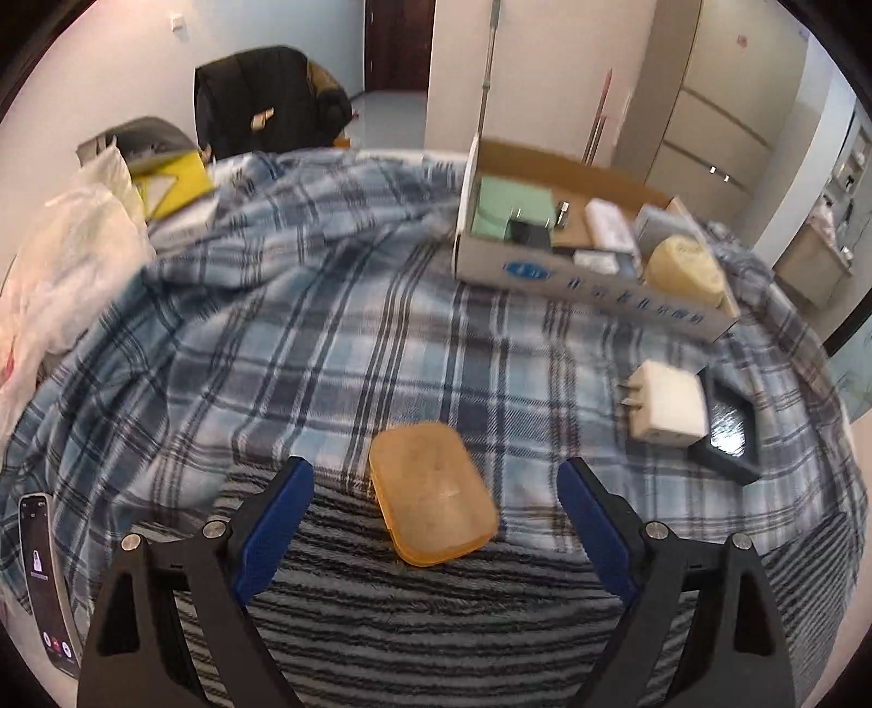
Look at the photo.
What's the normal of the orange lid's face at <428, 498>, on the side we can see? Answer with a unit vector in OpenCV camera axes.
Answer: (0.08, -0.66, -0.75)
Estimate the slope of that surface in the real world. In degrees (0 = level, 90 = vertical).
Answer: 9 deg
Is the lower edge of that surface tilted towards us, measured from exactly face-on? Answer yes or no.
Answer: Yes
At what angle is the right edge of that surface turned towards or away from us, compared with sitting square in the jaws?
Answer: Away by 4 deg
